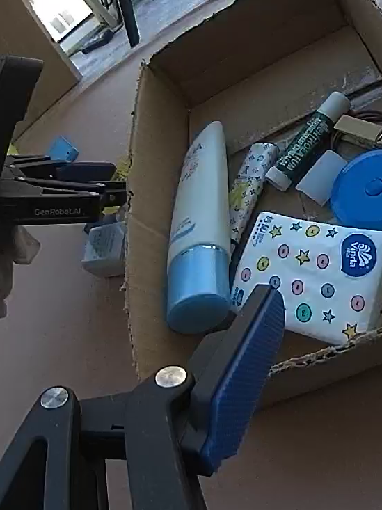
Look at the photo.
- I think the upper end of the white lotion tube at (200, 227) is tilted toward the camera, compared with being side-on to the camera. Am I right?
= No.
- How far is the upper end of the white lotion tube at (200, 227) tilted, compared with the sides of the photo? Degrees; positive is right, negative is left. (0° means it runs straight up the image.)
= 3
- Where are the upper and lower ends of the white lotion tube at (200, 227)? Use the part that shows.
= (210, 120) and (198, 334)
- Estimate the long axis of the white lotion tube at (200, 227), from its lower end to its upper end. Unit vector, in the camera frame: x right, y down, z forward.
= [0.06, -0.83, 0.56]
